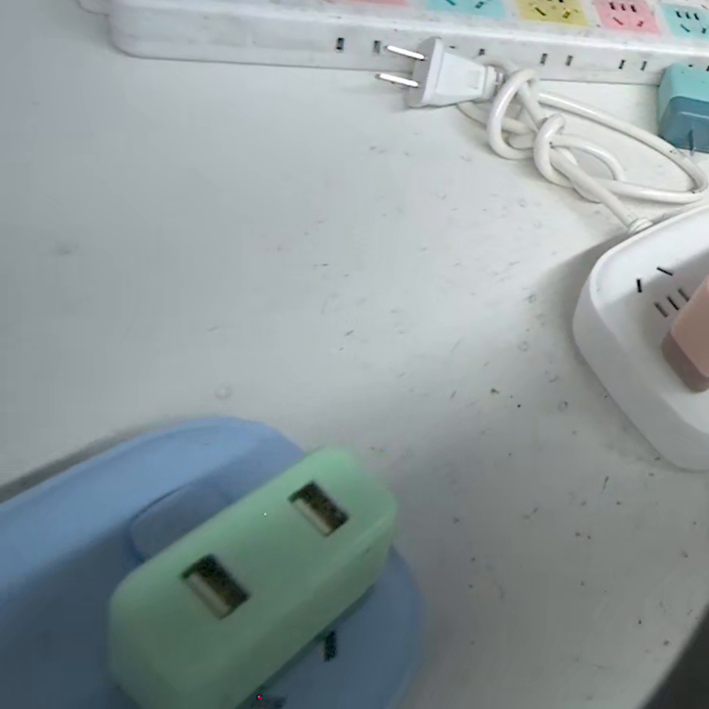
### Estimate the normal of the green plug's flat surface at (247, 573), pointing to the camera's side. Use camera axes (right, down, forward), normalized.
[0.07, -0.47, -0.88]

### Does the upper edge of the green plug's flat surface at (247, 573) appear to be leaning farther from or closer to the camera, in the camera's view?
farther

